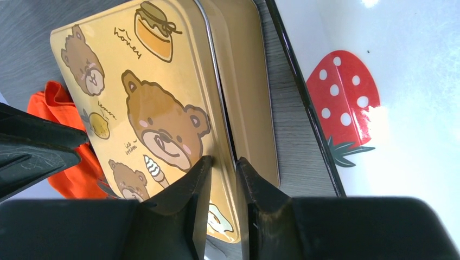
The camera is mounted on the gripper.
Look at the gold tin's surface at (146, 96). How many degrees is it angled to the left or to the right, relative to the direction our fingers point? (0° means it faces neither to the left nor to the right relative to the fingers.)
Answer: 34° left.
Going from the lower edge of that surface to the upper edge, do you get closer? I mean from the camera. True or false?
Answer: True.
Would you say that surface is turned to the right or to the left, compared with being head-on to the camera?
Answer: Left.
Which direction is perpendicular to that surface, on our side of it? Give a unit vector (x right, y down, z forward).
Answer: (-0.53, 0.45, -0.72)
